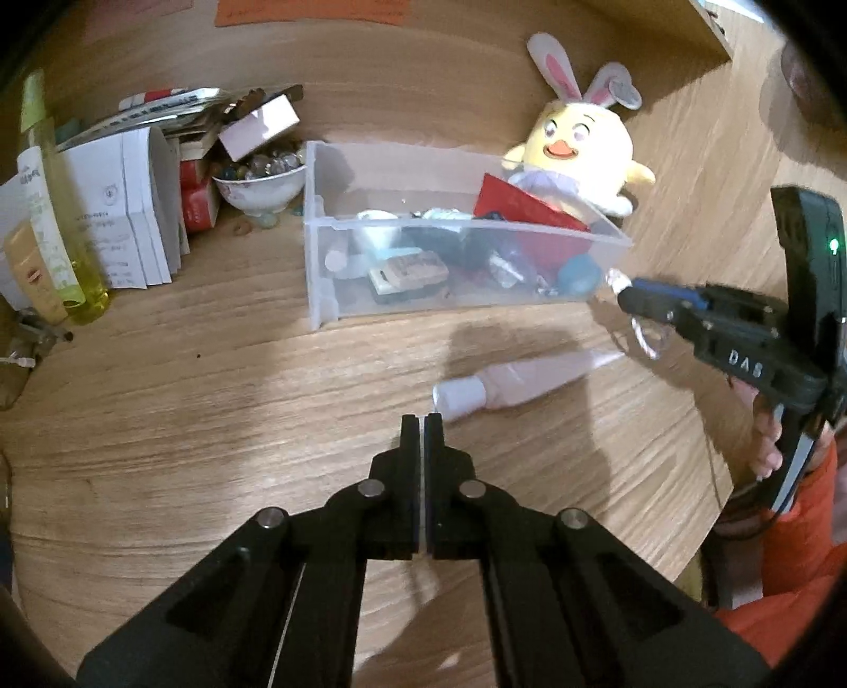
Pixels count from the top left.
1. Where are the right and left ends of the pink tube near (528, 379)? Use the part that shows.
(622, 349) and (432, 406)
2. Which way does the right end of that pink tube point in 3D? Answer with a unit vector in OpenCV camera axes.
(0.89, -0.14, 0.43)
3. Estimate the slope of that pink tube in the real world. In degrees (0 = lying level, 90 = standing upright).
4°
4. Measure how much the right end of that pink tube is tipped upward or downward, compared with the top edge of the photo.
Up by 17°
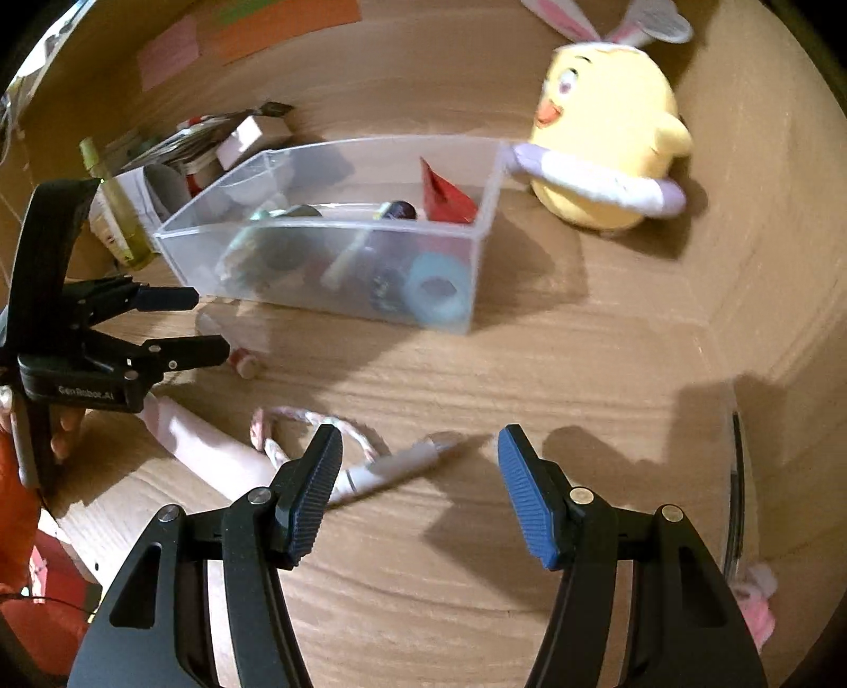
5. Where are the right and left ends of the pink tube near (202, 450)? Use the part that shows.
(267, 490) and (142, 404)
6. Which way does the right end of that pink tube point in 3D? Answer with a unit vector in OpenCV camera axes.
(0.95, 0.23, -0.23)
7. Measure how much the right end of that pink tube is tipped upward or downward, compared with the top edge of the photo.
Down by 35°
